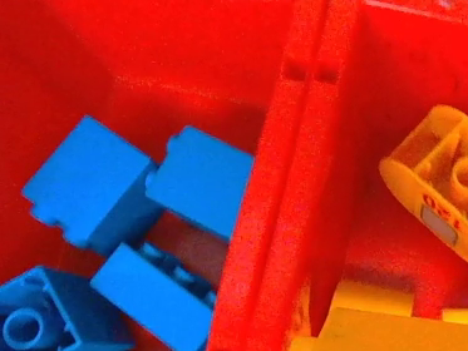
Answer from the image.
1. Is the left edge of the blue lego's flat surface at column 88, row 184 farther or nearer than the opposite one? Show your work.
Normal (right, down, forward): x=-0.29, y=-0.35, z=-0.89
Result: Farther.
